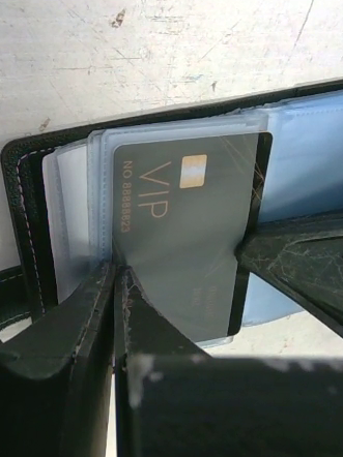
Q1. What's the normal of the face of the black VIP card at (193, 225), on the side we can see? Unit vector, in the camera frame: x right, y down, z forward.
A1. (0.45, 0.47, -0.76)

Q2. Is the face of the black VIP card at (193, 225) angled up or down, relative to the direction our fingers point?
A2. up

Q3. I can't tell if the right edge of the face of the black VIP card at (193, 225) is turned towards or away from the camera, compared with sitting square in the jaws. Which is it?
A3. away

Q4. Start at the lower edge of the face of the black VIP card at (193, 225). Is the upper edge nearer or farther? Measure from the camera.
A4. nearer

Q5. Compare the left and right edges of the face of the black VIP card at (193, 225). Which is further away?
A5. the right edge

